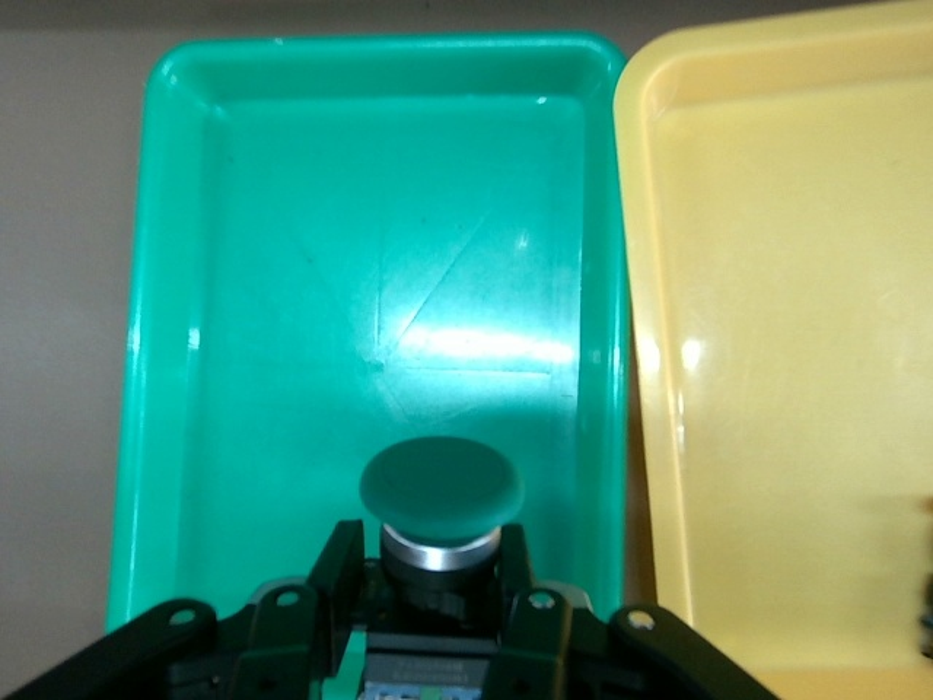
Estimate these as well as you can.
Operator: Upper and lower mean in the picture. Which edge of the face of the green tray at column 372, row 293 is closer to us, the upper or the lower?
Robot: The lower edge
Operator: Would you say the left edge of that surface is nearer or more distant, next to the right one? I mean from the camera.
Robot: More distant
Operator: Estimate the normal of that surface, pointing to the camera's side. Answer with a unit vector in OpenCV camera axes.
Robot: [-0.10, -0.07, -0.99]
